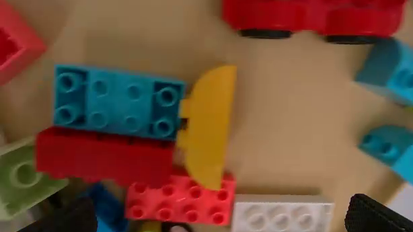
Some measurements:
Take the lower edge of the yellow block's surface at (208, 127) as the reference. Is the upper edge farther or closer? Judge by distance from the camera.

Closer

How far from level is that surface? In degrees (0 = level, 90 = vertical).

4°

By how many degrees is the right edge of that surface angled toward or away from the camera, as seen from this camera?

1° toward the camera

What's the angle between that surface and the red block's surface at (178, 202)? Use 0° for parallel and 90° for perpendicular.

5°

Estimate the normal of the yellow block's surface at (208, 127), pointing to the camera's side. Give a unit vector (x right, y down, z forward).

x=-0.02, y=0.21, z=-0.98

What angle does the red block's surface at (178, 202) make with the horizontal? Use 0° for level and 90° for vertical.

4°

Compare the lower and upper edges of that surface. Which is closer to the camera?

The upper edge

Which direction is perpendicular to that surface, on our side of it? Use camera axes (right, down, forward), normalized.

x=0.05, y=0.18, z=-0.98

